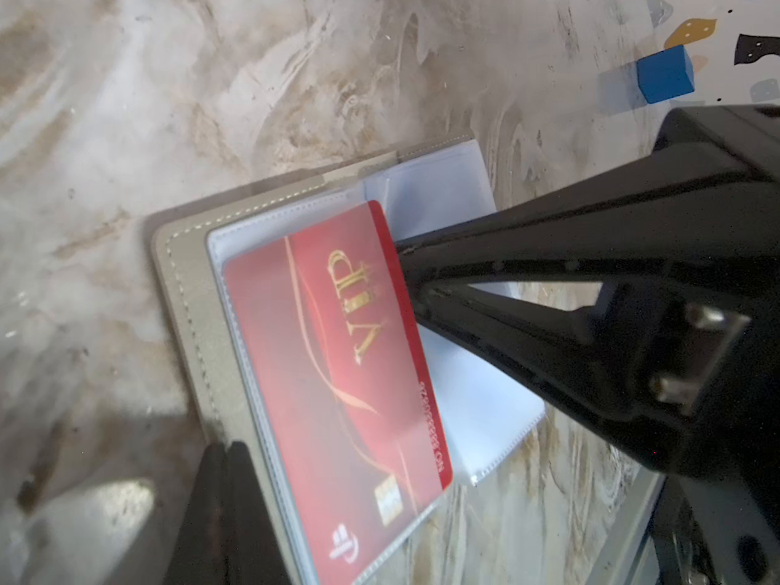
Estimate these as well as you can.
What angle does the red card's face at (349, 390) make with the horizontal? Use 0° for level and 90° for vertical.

8°

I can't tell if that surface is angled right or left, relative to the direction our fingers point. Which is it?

right

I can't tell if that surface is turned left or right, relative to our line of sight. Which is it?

right

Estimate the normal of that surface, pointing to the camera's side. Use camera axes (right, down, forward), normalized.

(0.73, 0.02, -0.68)

